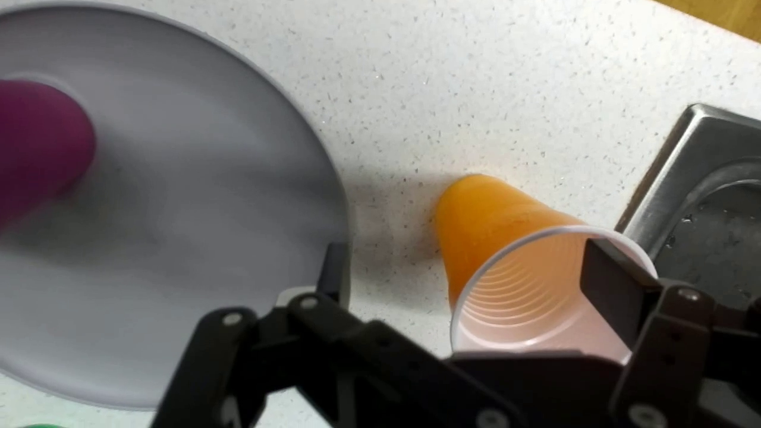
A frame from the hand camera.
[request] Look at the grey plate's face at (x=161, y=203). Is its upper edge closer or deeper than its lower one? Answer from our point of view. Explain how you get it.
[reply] Normal (right, down, forward): x=0.10, y=0.39, z=-0.92
Result: closer
